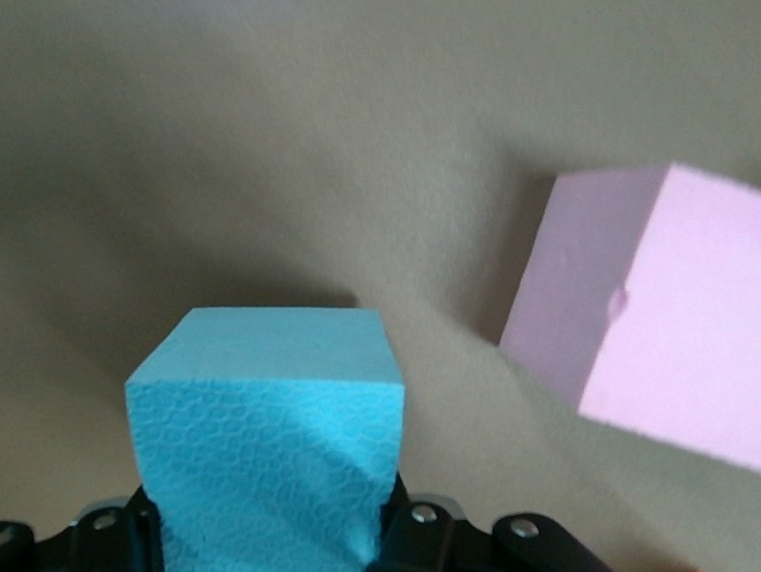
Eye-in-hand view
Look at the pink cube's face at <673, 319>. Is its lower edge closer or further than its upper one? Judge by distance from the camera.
further
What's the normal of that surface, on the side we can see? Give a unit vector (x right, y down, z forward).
(0.06, 0.15, -0.99)
